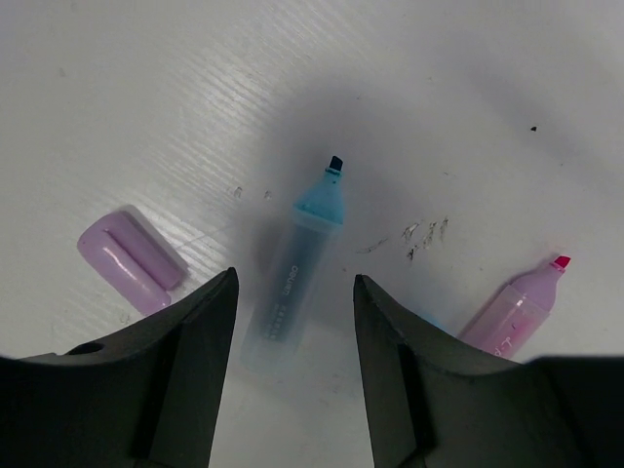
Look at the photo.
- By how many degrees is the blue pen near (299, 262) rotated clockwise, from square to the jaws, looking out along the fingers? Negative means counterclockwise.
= 23
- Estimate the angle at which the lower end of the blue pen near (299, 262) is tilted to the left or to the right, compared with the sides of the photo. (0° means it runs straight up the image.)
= 21° to the left
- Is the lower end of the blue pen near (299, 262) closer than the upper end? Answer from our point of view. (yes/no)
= No
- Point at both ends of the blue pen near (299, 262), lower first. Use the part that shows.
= (258, 370) and (339, 158)
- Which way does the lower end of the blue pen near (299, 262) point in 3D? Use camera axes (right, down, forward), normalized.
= [-0.34, 0.90, 0.28]
